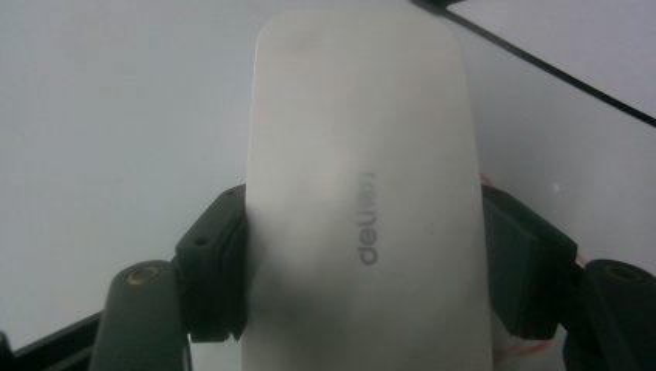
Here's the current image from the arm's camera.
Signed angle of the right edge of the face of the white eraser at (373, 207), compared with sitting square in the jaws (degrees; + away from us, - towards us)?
1

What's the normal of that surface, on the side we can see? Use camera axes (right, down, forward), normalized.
[0.01, -0.19, -0.98]

